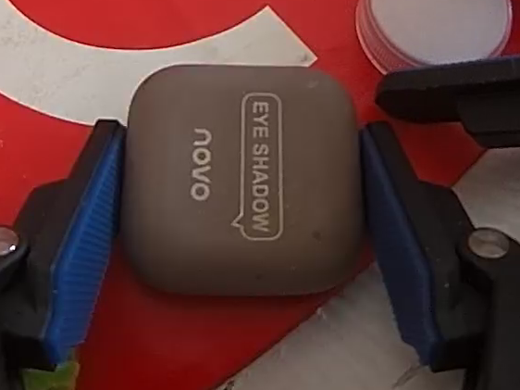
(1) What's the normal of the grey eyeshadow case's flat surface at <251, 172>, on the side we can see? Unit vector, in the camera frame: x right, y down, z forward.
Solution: (0.07, -0.25, -0.97)
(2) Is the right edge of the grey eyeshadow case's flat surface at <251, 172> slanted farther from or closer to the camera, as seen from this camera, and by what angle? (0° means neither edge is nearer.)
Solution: 3° farther from the camera
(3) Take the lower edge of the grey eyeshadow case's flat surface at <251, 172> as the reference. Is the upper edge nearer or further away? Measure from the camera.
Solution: further away
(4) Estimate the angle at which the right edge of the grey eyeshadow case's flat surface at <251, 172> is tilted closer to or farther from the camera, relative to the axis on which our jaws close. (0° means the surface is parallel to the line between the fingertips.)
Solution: 2° farther from the camera
